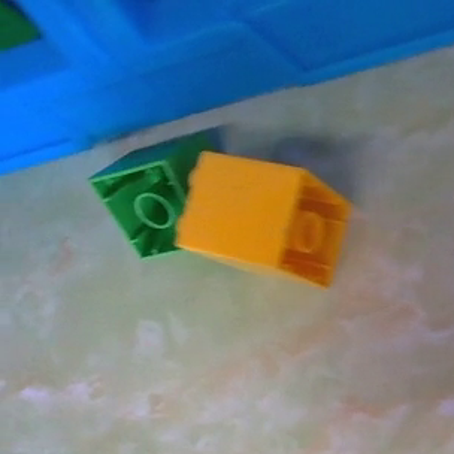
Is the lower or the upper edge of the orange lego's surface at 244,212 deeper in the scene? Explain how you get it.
Normal (right, down, forward): (-0.60, -0.28, -0.75)
Result: the upper edge
